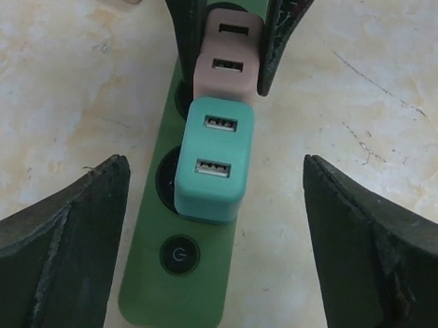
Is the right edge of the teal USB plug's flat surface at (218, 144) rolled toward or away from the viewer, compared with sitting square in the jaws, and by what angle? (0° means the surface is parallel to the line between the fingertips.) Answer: 0°
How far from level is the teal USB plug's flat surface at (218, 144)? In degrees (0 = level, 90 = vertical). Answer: 4°
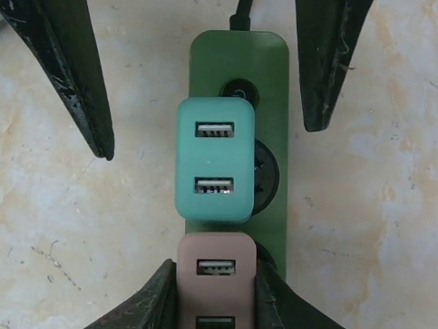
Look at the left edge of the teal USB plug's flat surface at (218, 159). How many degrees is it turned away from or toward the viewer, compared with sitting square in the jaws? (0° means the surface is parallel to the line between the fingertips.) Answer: 2° toward the viewer
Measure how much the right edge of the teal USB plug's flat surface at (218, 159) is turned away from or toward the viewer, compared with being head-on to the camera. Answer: 0°
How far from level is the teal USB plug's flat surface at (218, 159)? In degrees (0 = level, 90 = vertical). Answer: 3°
